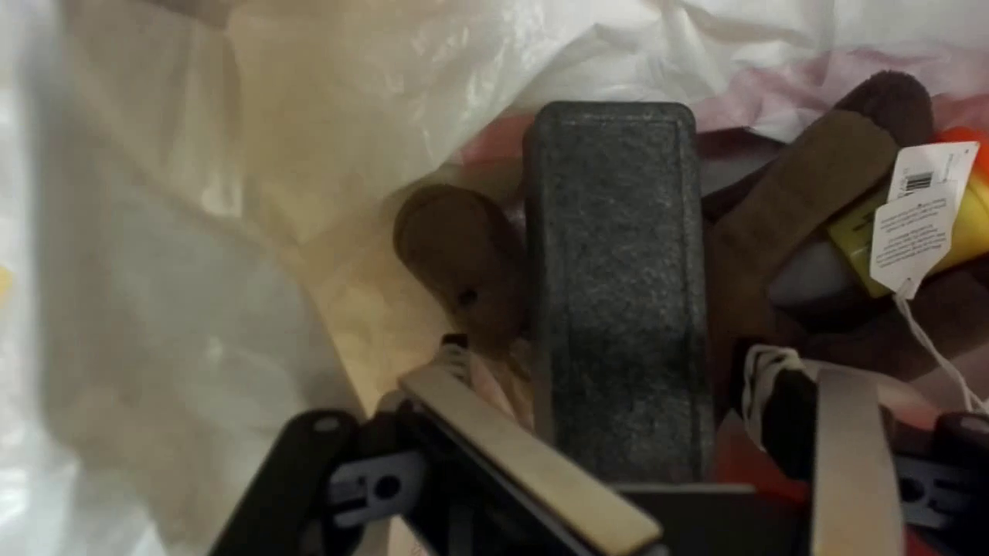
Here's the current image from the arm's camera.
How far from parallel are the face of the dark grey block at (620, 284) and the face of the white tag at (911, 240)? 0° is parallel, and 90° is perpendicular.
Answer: 20 degrees.
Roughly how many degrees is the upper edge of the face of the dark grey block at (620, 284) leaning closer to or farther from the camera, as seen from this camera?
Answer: 5 degrees farther.
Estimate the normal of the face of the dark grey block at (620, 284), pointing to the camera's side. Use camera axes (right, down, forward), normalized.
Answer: [0.05, -0.10, -0.99]
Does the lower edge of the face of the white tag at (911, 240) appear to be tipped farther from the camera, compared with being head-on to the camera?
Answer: Yes.
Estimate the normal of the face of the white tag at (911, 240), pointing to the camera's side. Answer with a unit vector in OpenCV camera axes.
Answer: [0.07, 0.24, -0.97]
